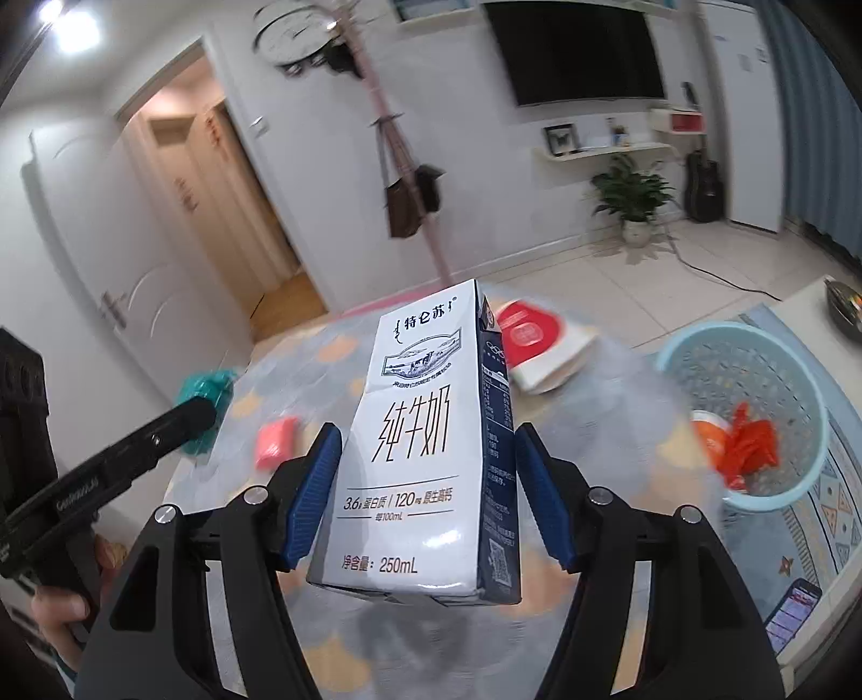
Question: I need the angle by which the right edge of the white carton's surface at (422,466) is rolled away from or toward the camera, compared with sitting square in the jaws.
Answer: 26 deg toward

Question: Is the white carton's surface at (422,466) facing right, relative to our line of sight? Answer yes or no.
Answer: no

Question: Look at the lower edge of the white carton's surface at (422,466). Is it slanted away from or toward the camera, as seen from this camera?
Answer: toward

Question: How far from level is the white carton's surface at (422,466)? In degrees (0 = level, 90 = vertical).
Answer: 7 deg

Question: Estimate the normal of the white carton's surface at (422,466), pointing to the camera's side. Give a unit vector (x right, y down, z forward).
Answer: (-0.43, -0.68, -0.60)

